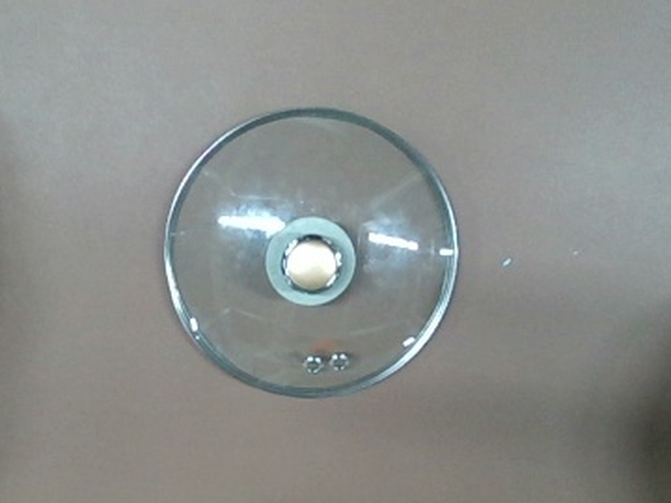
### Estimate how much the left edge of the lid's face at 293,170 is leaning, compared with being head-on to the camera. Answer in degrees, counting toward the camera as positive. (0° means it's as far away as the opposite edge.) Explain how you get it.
Normal (right, down, forward): x=0.06, y=0.08, z=-0.99
Result: 0

